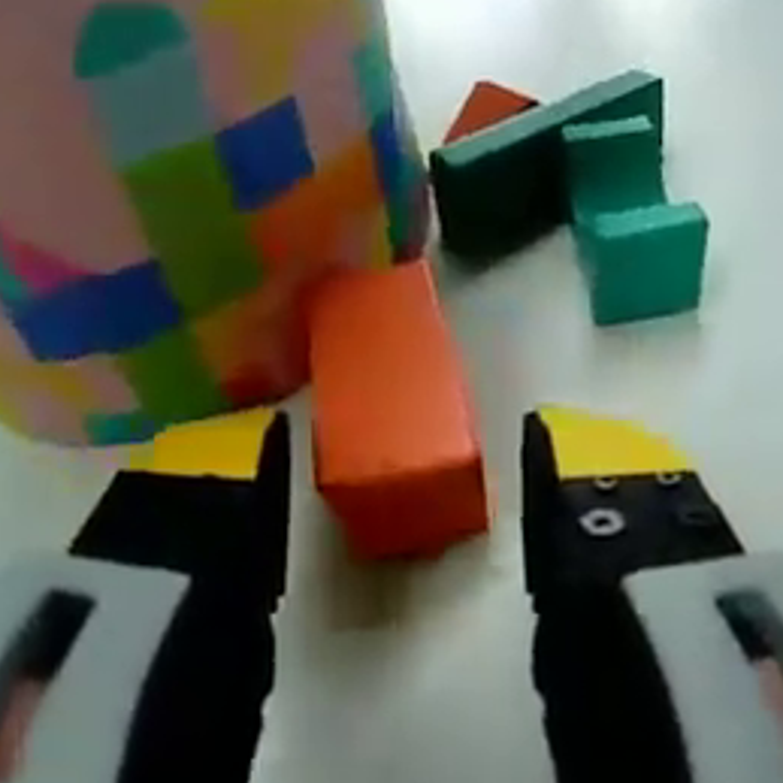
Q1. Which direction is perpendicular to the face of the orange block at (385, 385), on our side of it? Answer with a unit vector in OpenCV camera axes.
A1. x=-0.18, y=-0.63, z=-0.76

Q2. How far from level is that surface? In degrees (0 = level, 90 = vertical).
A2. 1°.

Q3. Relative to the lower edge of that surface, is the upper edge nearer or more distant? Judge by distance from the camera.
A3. More distant.

